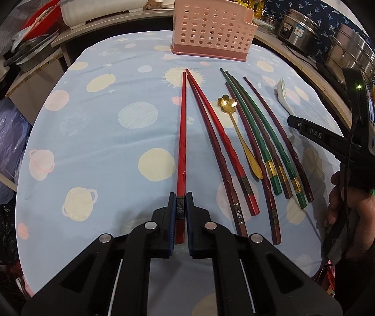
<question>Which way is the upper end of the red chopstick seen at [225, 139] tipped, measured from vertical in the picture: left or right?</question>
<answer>left</answer>
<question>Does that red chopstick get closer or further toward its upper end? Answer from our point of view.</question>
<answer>further</answer>
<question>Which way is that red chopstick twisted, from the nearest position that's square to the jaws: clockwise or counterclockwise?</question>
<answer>counterclockwise</answer>
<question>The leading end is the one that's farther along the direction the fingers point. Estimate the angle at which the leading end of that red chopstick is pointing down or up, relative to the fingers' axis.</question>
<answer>48° up</answer>
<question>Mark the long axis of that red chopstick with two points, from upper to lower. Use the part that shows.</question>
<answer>[186, 68] and [256, 215]</answer>
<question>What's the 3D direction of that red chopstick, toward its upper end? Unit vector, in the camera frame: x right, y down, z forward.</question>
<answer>(-0.28, -0.86, 0.42)</answer>
